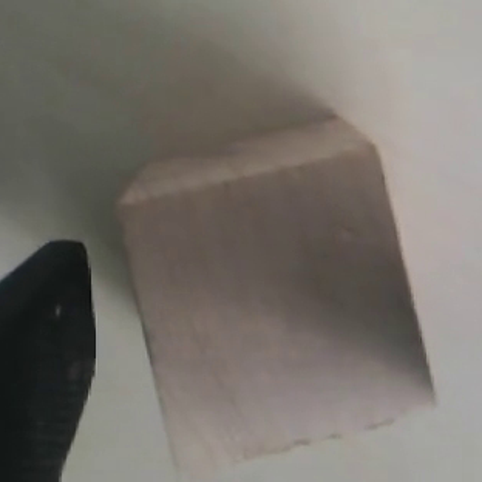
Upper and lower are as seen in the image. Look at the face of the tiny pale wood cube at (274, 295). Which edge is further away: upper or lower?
The lower edge
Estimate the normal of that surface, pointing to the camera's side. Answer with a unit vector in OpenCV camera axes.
[-0.03, 0.28, -0.96]
